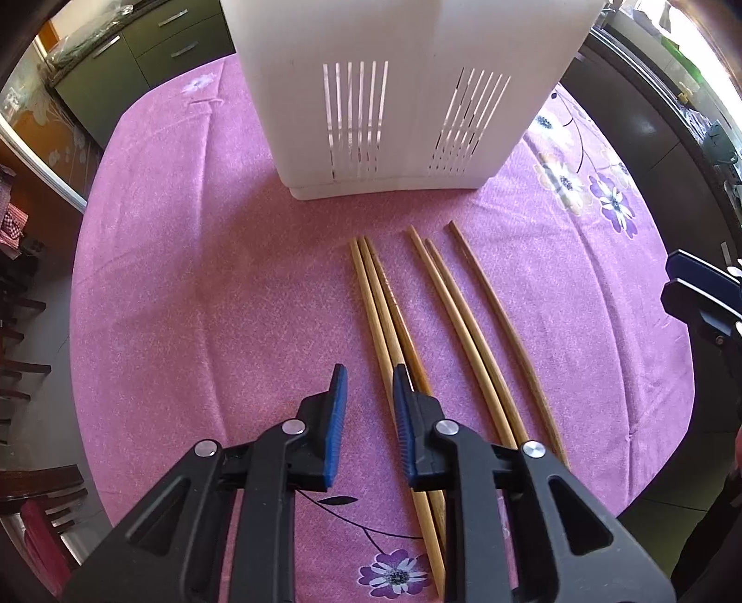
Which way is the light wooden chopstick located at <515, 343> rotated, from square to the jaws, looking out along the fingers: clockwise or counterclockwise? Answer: CCW
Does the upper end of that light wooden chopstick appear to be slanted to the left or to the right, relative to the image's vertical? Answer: Left
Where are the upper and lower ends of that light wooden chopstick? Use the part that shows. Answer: <449, 222> and <563, 469>
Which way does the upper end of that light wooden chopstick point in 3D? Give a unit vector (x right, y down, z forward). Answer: (-0.44, -0.88, 0.20)
